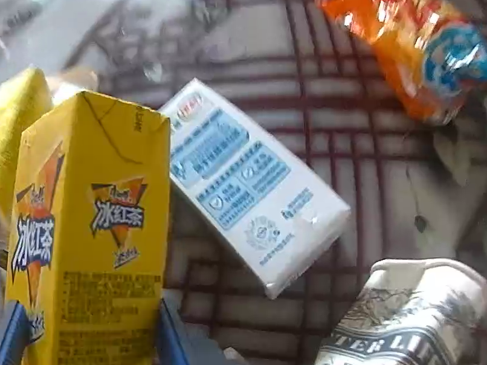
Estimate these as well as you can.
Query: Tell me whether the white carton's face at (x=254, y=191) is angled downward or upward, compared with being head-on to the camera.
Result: up
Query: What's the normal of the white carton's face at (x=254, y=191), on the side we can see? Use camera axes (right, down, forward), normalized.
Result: [-0.14, -0.42, -0.90]
